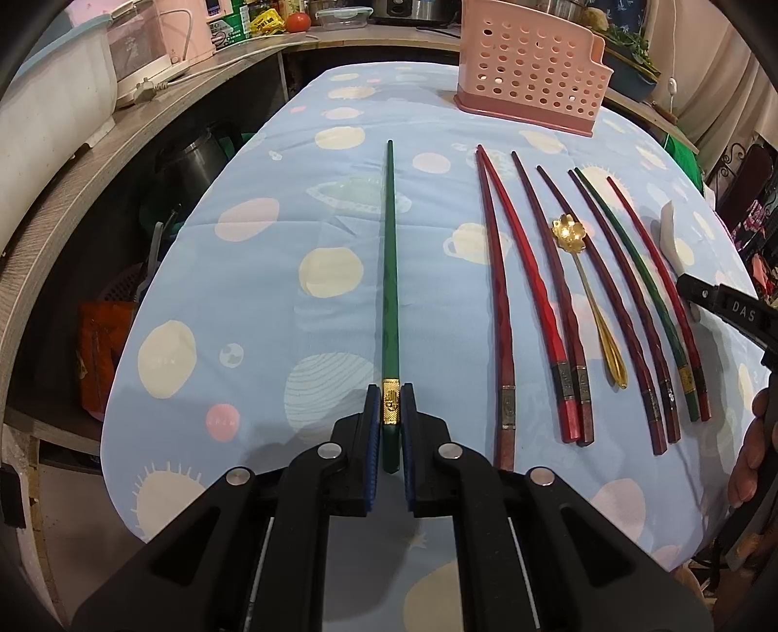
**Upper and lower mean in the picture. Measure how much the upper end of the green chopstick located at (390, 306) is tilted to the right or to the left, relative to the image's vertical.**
0 degrees

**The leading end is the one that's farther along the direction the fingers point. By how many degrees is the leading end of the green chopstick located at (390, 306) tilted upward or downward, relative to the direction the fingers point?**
upward by 46 degrees

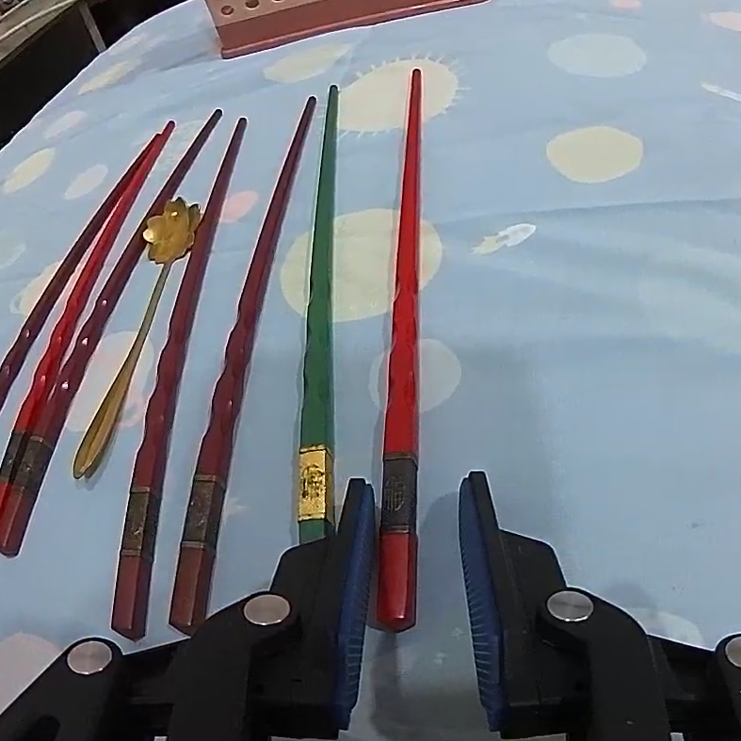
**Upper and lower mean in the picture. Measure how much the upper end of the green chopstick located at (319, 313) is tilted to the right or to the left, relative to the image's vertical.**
to the right by 2 degrees

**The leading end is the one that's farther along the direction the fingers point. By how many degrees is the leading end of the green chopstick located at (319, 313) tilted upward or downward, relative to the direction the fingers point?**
upward by 36 degrees

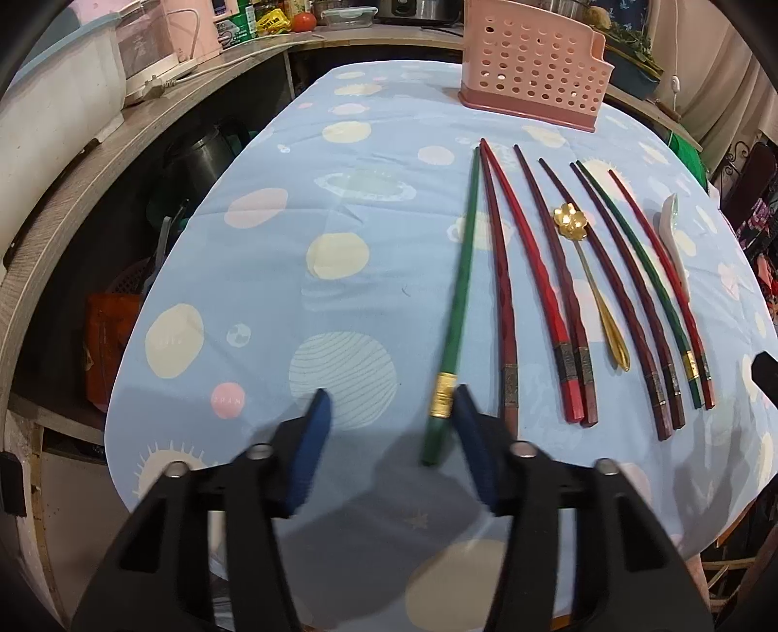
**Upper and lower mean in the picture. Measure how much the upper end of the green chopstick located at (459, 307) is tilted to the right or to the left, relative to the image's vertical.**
to the right by 9 degrees

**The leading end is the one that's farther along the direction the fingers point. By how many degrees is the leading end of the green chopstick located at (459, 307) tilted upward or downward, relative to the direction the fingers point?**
upward by 47 degrees

